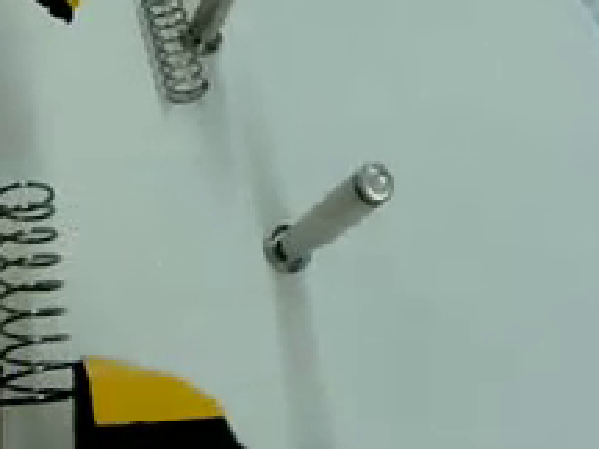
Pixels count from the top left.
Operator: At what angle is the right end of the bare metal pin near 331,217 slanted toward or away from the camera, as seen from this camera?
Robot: Toward the camera by 54°.
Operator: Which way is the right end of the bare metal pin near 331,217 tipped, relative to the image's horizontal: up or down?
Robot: Up.
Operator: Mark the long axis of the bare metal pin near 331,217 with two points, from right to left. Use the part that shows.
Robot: 390,171 and 269,260
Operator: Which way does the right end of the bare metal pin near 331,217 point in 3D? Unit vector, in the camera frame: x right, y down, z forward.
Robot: [0.46, -0.34, -0.82]
